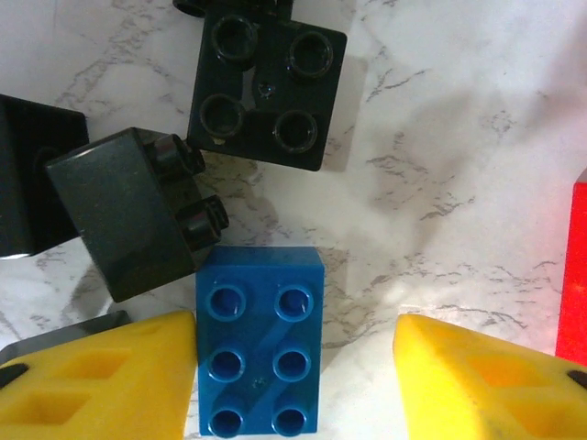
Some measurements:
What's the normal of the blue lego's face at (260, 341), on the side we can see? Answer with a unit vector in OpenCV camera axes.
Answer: [0.06, 0.16, -0.98]
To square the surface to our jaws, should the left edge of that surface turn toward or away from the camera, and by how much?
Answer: Turn it away from the camera by 4 degrees
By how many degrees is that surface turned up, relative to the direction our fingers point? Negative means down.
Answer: 20
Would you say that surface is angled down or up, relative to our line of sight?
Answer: Down
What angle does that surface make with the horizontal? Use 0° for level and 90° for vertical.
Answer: 1 degree
